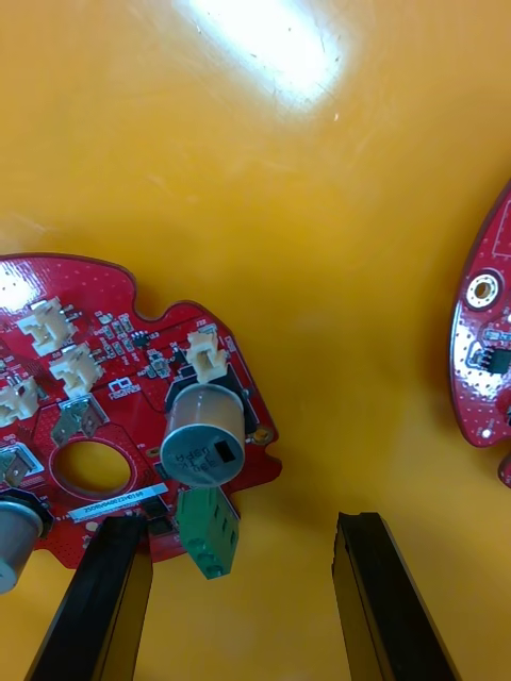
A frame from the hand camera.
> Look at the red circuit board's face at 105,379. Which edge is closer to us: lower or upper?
The upper edge
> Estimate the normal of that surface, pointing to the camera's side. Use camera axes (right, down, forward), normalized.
x=0.06, y=0.46, z=-0.88
